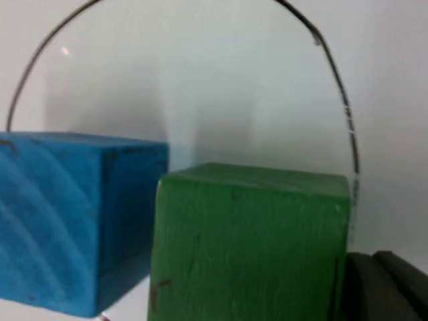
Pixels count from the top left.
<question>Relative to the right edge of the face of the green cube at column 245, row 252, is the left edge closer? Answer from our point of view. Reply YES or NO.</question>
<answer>NO</answer>
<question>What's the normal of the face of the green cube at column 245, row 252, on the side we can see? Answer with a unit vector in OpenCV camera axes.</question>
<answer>x=-0.23, y=-0.02, z=-0.97</answer>
